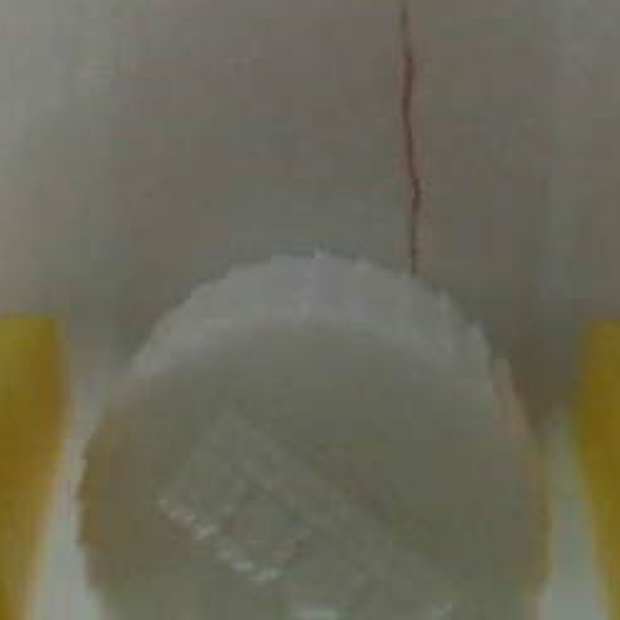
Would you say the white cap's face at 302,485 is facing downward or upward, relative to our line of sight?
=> Downward.
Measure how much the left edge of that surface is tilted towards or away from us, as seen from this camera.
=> Away from us by 5 degrees.
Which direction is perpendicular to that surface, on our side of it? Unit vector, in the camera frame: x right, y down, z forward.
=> [-0.06, 0.38, -0.92]
